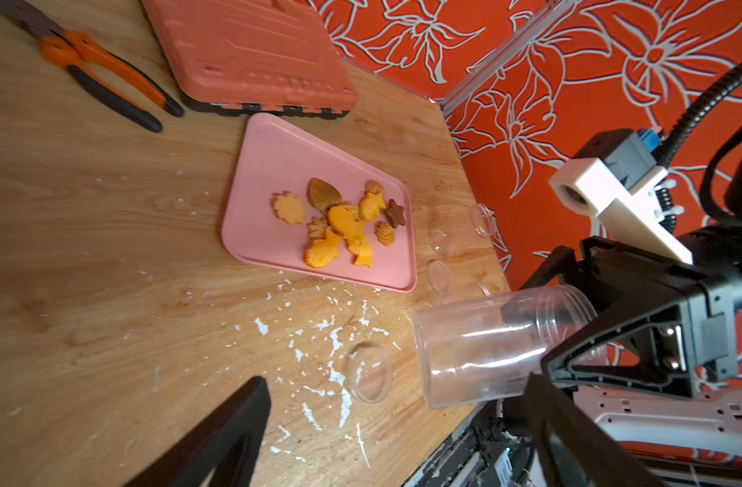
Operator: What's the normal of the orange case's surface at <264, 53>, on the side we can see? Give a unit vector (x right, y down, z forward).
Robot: (0.59, -0.33, -0.73)
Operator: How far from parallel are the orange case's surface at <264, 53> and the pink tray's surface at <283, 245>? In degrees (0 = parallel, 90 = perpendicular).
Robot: 1 degree
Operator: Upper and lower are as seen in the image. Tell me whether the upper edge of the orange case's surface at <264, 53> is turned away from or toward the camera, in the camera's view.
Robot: Away from the camera
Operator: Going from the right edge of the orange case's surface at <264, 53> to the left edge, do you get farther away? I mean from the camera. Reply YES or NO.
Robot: NO
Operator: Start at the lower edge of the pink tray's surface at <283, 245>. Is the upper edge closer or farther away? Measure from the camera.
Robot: Farther away
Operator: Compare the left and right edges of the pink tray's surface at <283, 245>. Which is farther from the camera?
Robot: The right edge
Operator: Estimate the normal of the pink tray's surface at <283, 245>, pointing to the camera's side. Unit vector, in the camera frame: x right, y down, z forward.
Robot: (0.59, -0.35, -0.73)
